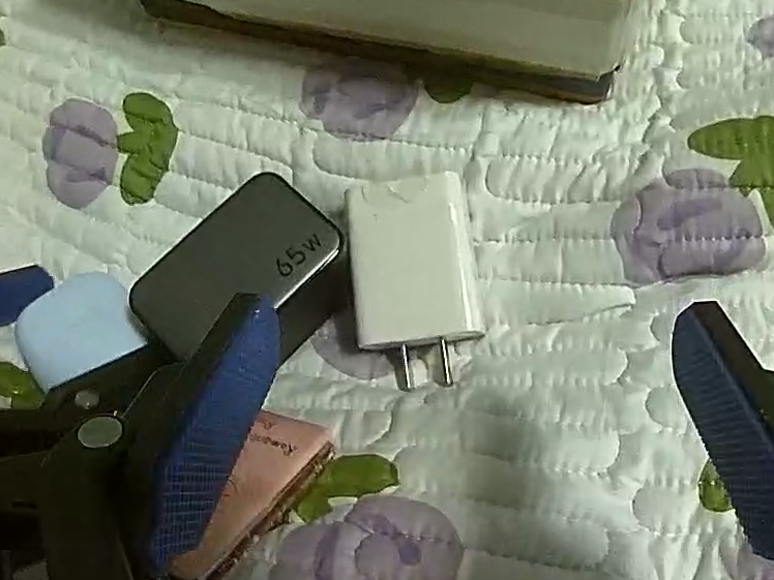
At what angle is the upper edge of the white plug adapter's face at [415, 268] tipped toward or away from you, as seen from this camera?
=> 12° away.
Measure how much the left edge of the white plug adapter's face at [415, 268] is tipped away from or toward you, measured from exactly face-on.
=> 7° away.
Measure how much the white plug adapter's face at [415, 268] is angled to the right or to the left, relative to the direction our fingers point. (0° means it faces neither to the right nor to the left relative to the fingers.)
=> 2° left.
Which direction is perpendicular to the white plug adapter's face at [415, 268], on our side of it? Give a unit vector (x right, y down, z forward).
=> [-0.16, -0.18, -0.97]
